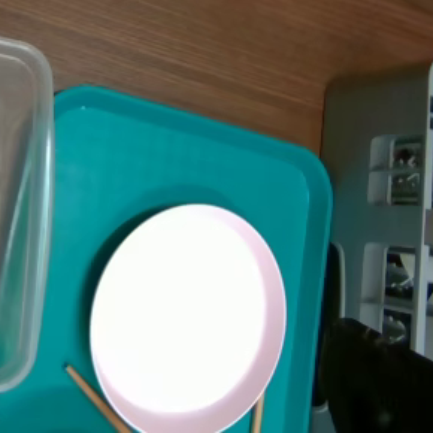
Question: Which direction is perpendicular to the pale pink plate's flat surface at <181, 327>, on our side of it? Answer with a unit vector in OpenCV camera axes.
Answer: (0.60, 0.03, -0.80)

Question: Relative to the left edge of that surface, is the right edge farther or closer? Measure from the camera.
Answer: Farther

